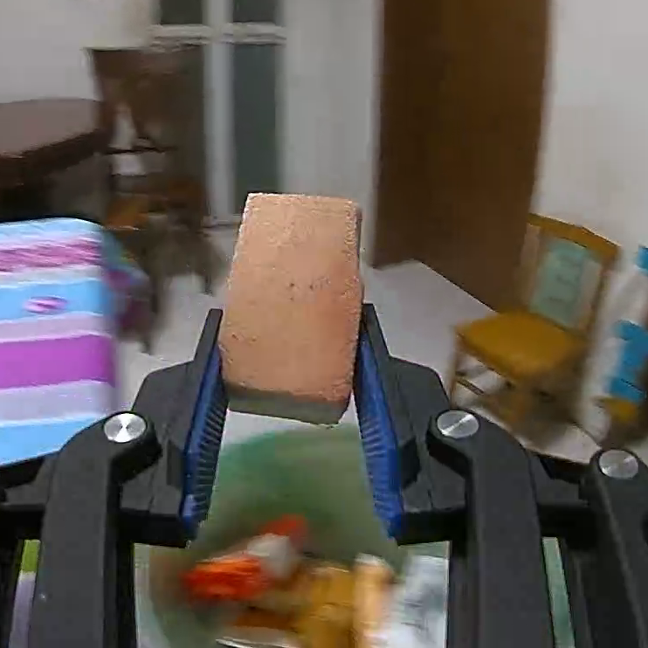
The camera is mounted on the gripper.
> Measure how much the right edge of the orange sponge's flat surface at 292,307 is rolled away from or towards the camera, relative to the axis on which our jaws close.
towards the camera by 3°
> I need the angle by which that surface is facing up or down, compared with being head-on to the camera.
up by 32°
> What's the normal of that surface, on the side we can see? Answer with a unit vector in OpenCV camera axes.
(0.00, -0.50, -0.87)
